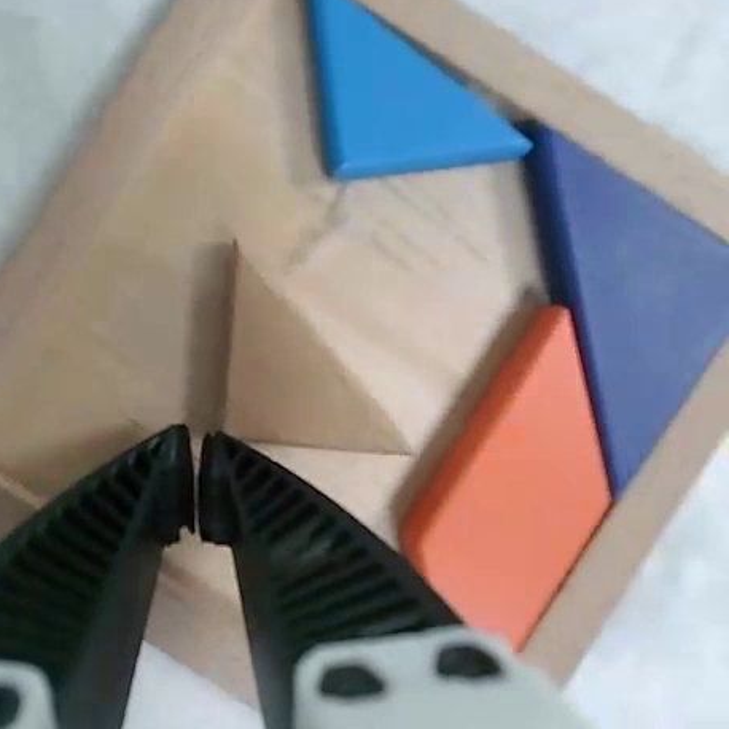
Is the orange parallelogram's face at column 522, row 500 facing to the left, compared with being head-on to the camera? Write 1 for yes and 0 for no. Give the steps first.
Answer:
Normal (right, down, forward): x=0.16, y=0.04, z=-0.99
Result: 0
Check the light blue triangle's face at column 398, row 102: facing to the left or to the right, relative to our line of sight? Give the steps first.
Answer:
Normal (right, down, forward): x=0.24, y=0.02, z=-0.97
Result: Right.
